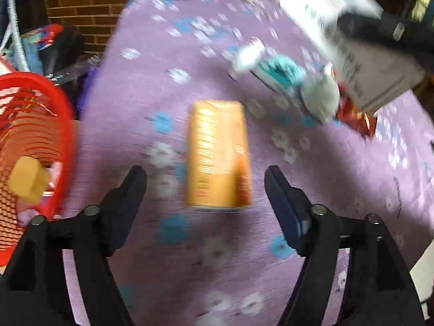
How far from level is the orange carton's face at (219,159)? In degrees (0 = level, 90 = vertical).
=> 7 deg
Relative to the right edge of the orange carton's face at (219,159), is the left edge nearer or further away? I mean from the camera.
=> nearer
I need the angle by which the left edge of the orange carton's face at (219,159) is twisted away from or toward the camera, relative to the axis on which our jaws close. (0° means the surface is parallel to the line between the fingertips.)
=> toward the camera by 7 deg
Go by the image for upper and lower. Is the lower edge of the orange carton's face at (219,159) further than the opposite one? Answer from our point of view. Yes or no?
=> no
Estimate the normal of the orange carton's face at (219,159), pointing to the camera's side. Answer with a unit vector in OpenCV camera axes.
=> [0.18, -0.37, -0.91]
